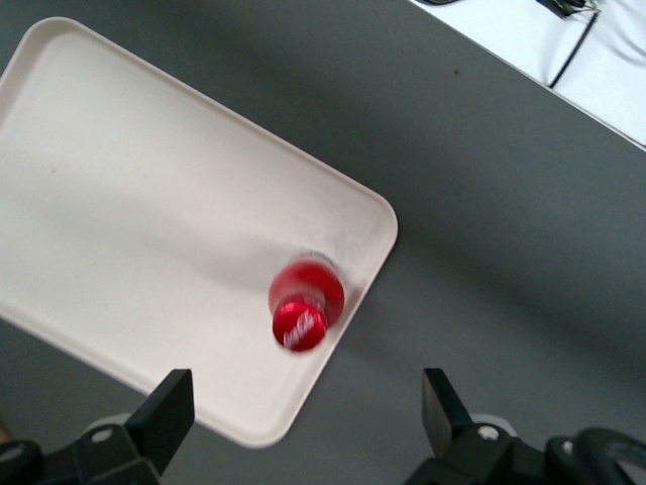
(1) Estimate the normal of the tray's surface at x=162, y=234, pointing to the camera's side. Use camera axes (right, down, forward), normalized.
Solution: [0.04, 0.04, -1.00]
